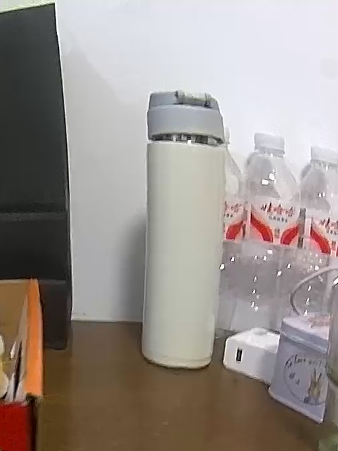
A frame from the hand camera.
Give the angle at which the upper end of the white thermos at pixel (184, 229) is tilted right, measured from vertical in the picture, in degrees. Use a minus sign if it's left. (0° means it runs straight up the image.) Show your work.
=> Ends: upper (188, 91); lower (171, 368)
Result: 3
